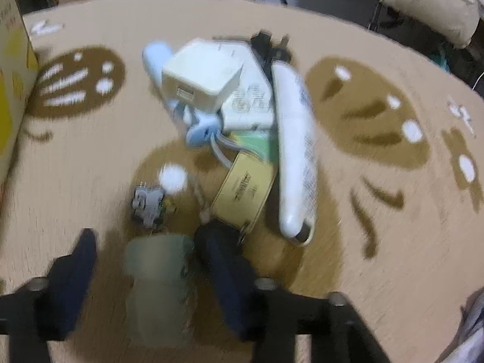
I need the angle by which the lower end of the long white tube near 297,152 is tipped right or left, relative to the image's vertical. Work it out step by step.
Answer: Ends: lower 295,245; upper 285,59
Result: Right by 3°.
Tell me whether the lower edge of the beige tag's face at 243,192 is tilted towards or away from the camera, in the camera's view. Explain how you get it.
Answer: Normal (right, down, forward): (0.16, -0.44, -0.89)
Result: Towards the camera.
